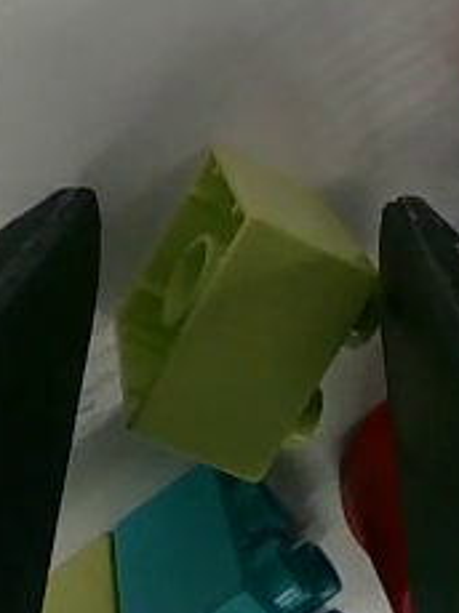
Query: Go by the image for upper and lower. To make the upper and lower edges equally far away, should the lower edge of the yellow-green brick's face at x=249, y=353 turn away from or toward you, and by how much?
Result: turn it toward me by 28 degrees
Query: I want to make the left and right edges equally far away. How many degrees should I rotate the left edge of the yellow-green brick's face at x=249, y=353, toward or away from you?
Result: turn it away from me by 8 degrees
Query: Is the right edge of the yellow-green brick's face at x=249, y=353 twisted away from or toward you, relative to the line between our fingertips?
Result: away
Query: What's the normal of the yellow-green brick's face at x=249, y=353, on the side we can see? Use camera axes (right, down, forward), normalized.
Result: (0.10, 0.43, -0.90)
